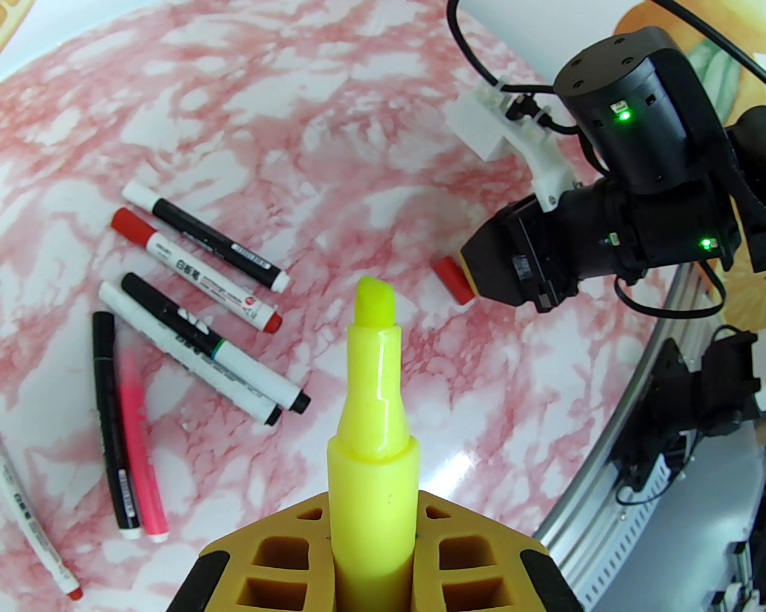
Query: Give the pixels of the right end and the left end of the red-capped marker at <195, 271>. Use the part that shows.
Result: <279, 327> and <115, 213>
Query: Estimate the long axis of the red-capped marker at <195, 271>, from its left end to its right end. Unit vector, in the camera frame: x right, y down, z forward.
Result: (0.84, 0.53, 0.11)
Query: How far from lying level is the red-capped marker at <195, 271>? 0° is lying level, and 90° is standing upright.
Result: 1 degree.
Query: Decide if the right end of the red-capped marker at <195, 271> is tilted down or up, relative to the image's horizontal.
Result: Down.
